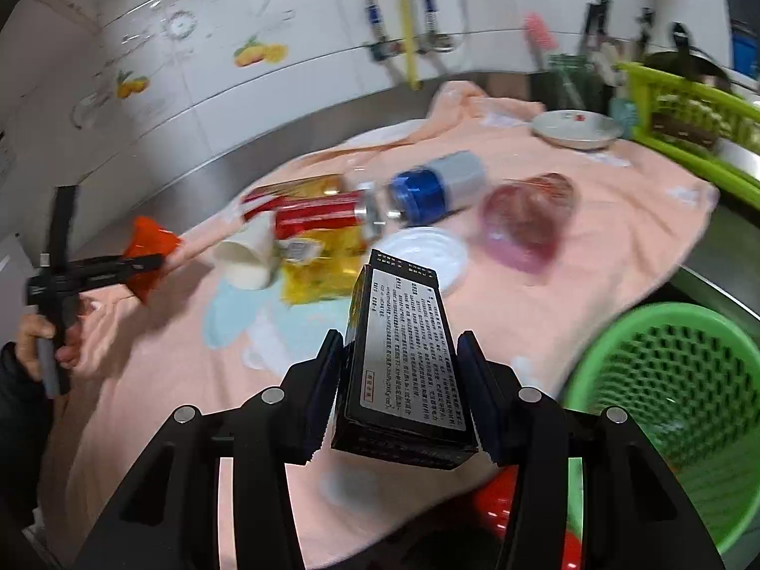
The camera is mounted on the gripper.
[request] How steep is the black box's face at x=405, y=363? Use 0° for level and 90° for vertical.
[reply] 32 deg
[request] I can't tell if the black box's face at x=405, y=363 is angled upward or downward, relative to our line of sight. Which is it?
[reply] up
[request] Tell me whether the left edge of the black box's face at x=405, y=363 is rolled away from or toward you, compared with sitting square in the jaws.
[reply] toward
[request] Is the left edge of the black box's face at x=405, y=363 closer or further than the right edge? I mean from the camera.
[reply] closer
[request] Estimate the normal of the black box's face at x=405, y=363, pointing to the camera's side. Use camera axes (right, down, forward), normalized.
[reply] x=0.30, y=-0.76, z=-0.57
